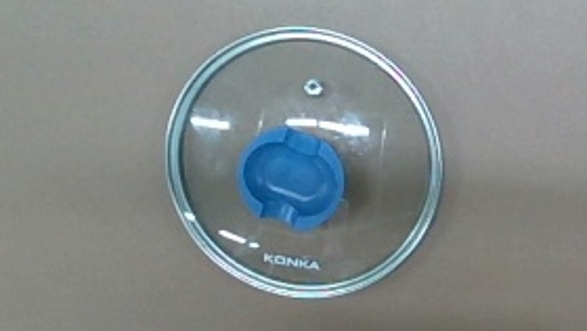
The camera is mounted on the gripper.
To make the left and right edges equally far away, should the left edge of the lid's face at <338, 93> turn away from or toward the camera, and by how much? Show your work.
Normal (right, down, forward): [-0.17, 0.14, -0.97]
Result: turn it 7 degrees toward the camera

